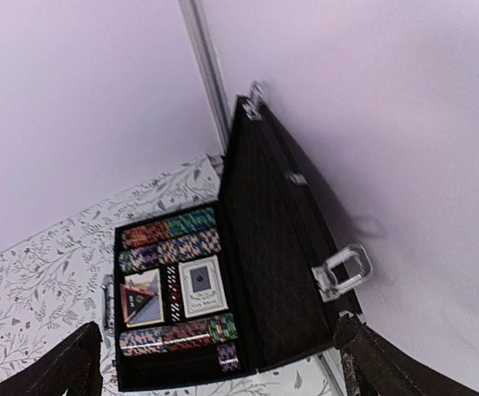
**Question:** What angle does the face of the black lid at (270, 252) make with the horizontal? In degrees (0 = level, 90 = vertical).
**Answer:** 73°

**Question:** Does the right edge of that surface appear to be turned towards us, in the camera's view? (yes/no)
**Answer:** yes

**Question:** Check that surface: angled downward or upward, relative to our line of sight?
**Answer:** downward

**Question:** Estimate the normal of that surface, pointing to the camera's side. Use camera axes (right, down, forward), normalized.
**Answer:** [-0.96, 0.10, -0.27]

